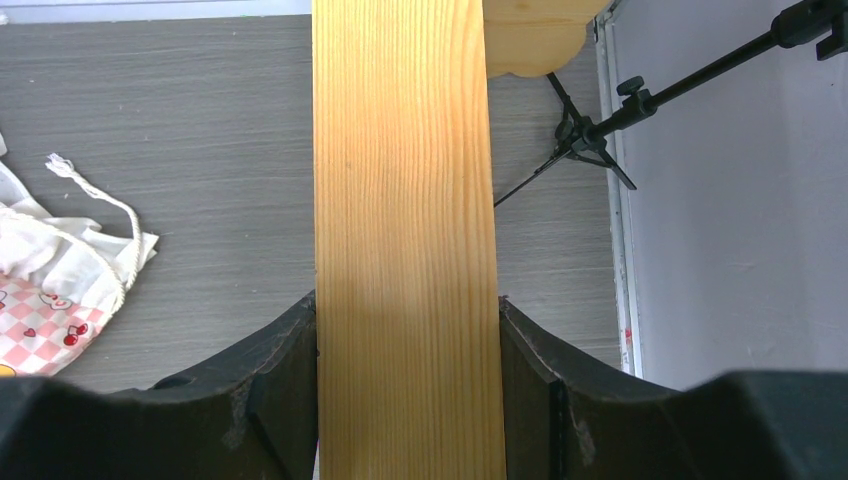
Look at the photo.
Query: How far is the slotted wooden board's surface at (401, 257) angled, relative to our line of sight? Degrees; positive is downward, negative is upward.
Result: -5
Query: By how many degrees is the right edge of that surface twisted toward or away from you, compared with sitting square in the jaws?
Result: 0 degrees
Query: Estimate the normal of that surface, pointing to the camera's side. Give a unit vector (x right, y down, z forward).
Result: x=0.01, y=-0.13, z=-0.99
